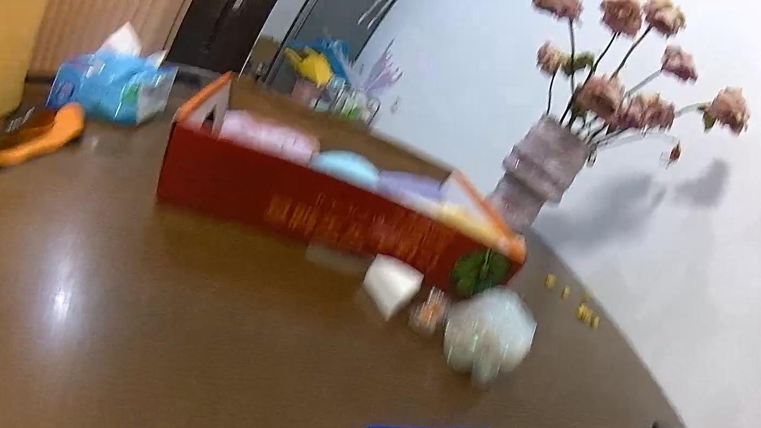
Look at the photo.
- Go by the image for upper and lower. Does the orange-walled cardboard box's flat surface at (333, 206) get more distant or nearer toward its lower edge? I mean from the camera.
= More distant.
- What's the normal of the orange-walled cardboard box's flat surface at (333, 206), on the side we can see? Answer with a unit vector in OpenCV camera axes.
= x=0.16, y=0.49, z=-0.86
